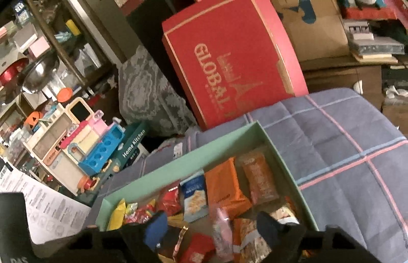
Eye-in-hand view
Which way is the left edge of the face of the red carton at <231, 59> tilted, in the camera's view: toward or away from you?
away from me
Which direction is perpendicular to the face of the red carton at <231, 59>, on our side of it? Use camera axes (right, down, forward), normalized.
(-0.34, 0.34, -0.88)
